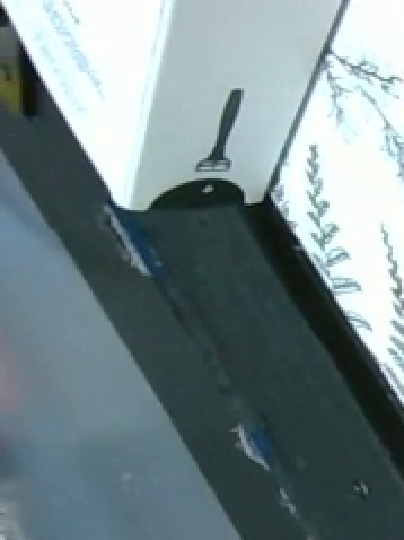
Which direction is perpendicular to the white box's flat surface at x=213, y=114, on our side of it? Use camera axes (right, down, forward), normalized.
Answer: x=0.37, y=0.81, z=-0.46
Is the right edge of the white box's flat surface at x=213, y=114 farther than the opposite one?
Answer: yep
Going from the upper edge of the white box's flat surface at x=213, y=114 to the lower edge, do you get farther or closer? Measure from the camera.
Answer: farther
